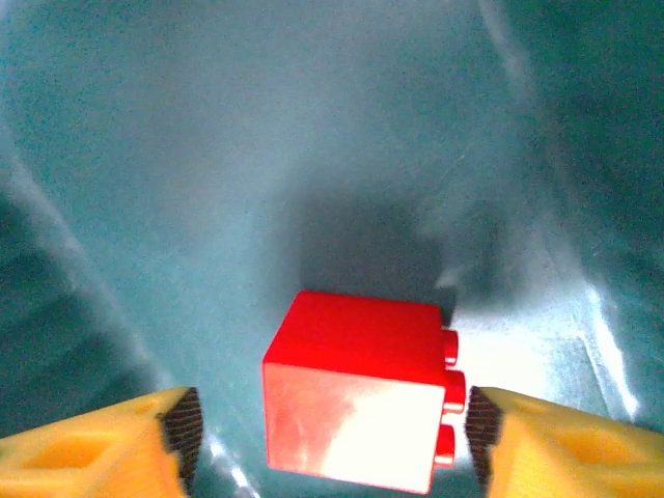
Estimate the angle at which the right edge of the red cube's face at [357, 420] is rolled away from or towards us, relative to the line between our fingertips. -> Towards us by 11 deg.
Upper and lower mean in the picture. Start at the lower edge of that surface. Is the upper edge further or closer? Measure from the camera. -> Closer.
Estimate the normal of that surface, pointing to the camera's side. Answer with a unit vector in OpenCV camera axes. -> x=-0.19, y=0.35, z=-0.92
